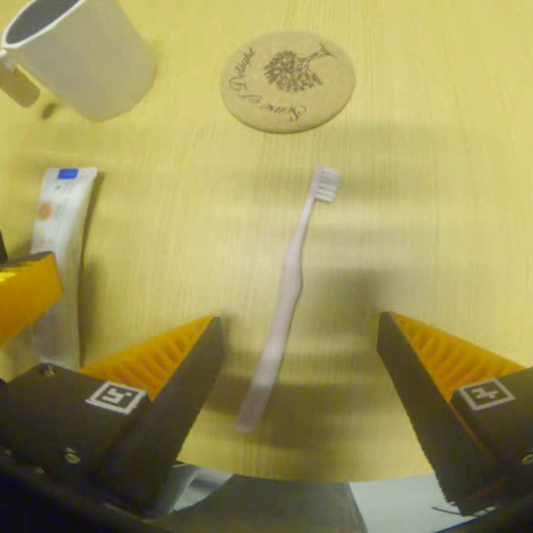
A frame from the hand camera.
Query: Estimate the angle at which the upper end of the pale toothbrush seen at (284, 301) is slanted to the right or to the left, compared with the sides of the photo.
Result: 14 degrees right
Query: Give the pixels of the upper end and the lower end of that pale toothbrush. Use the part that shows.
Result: (318, 165) and (249, 434)
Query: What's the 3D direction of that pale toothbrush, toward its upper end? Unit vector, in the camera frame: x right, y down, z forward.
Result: (0.23, -0.97, 0.05)
